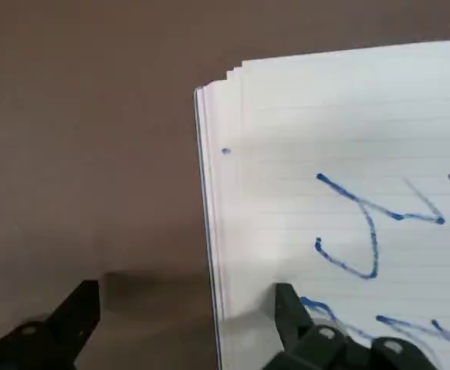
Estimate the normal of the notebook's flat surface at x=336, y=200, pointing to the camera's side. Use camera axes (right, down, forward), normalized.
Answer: [-0.05, 0.03, -1.00]
